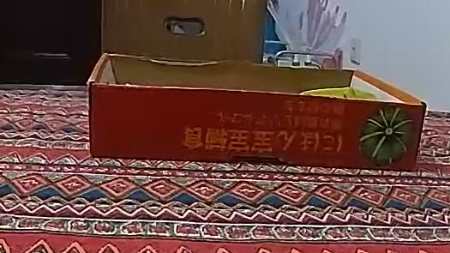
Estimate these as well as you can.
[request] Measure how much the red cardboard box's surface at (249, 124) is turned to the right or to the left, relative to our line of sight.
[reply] Right by 8 deg.
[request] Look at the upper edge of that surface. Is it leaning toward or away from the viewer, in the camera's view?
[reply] Toward.
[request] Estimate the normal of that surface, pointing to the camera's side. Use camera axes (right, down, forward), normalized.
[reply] (0.10, 0.27, -0.96)
